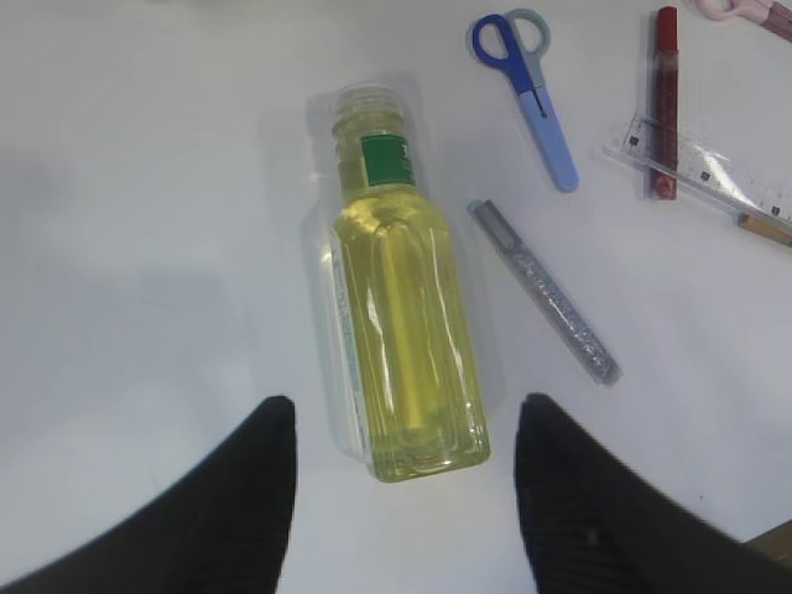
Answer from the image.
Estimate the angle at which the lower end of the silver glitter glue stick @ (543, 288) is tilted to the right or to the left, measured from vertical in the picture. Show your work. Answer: Ends: lower (614, 383); upper (477, 199)
Result: To the right by 37°
